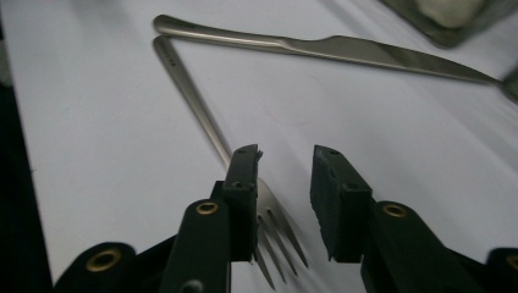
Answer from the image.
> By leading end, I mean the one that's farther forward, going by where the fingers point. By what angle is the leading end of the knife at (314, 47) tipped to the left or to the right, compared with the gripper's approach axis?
73 degrees left
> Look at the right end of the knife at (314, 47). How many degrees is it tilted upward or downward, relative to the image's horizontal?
7 degrees down
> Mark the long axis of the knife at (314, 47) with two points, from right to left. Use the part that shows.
(505, 72) and (154, 28)
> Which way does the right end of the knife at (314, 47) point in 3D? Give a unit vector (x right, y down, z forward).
[0.95, 0.21, -0.23]
